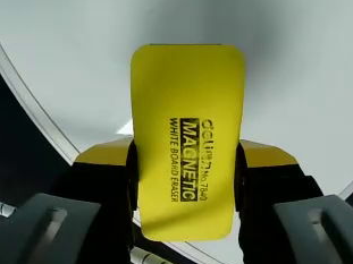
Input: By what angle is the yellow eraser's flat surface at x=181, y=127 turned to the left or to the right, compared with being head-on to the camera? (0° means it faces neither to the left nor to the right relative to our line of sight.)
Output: 0 deg
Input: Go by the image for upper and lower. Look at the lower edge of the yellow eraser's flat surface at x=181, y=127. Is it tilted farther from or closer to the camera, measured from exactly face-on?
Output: farther from the camera
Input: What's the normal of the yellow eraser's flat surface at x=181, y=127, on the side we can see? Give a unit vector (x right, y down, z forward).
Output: [-0.02, 0.33, -0.95]
